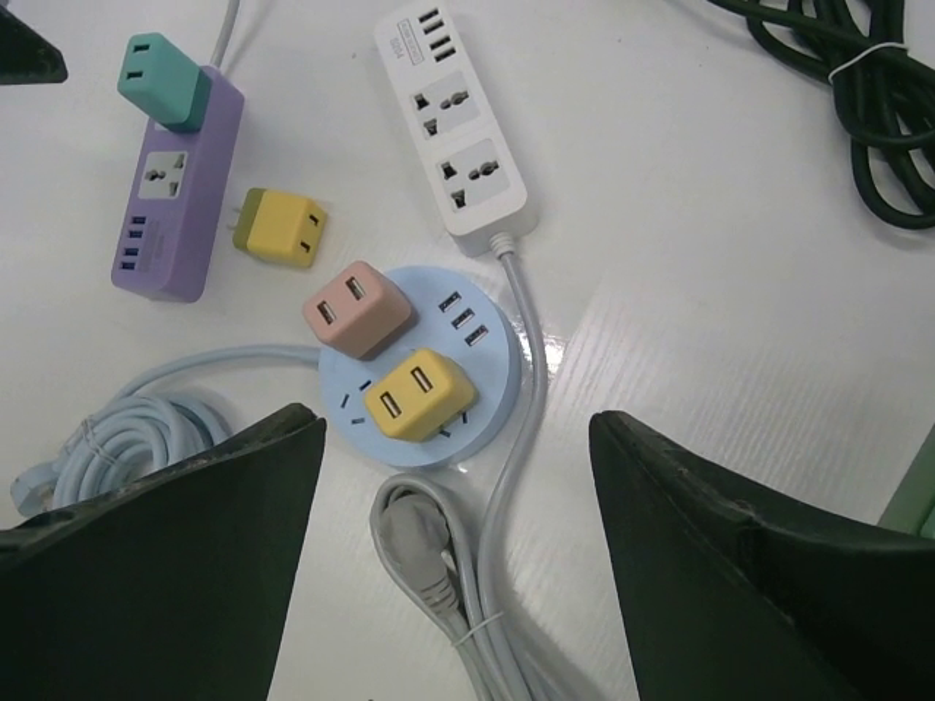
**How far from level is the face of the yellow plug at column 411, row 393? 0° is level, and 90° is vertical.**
1°

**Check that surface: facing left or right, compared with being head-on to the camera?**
left

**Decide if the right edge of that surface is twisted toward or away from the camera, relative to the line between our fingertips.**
toward the camera

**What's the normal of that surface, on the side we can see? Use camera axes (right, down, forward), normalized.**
x=-0.27, y=-0.19, z=-0.94

